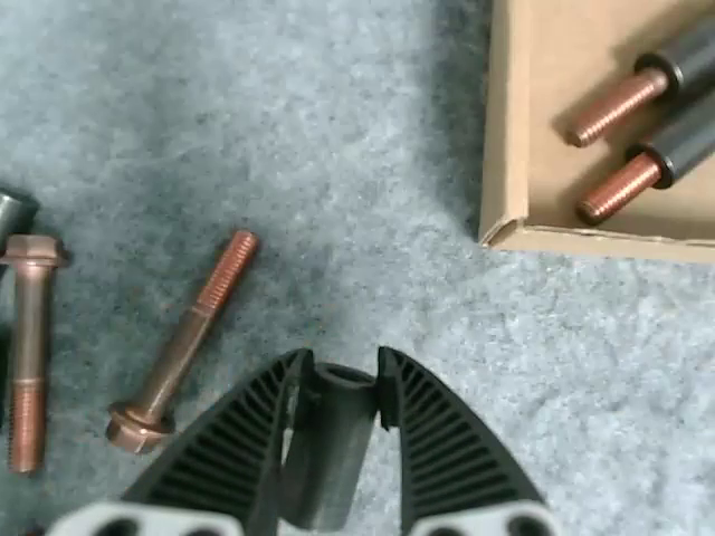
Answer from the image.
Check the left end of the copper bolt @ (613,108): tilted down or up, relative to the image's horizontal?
down
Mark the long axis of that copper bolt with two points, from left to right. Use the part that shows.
(567,141) and (663,71)
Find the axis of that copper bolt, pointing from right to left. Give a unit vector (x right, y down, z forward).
(-0.80, 0.59, 0.10)
